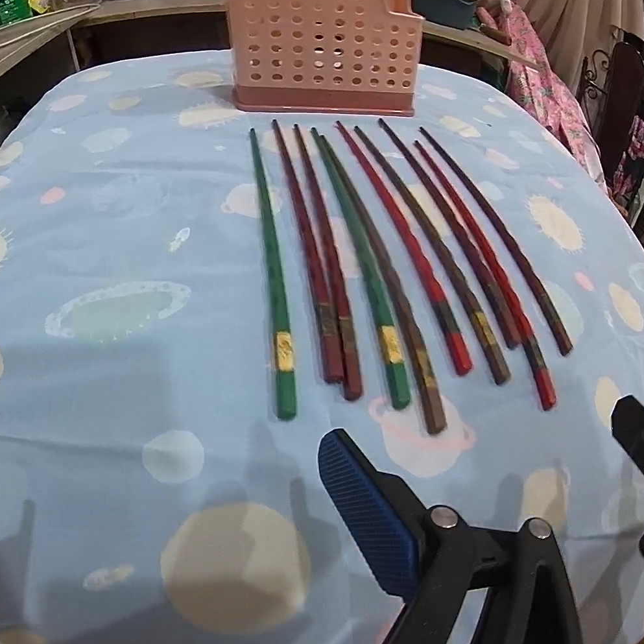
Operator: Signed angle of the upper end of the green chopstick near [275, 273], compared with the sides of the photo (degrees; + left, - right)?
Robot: 7
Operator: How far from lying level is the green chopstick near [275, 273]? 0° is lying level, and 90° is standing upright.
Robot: 1°
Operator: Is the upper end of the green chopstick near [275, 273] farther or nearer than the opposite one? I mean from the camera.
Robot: farther
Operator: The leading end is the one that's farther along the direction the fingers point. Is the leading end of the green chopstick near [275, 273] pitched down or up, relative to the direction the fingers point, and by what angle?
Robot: up by 38°
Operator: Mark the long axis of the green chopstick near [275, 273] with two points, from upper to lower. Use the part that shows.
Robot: [251, 129] and [287, 420]
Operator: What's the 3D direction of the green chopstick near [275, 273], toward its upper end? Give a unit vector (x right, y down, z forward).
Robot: [-0.14, -0.80, 0.58]
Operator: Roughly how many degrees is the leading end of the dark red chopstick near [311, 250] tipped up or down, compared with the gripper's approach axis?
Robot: up by 38°
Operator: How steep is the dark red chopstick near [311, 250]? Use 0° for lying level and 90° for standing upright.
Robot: 1°
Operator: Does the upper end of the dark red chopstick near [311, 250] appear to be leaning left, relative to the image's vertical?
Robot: yes
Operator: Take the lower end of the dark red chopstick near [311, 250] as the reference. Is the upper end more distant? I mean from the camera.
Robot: yes
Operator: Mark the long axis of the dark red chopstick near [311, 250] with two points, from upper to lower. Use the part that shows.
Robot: [272, 120] and [336, 383]
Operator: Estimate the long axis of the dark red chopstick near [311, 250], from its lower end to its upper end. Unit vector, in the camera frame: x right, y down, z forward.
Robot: [-0.15, -0.80, 0.58]
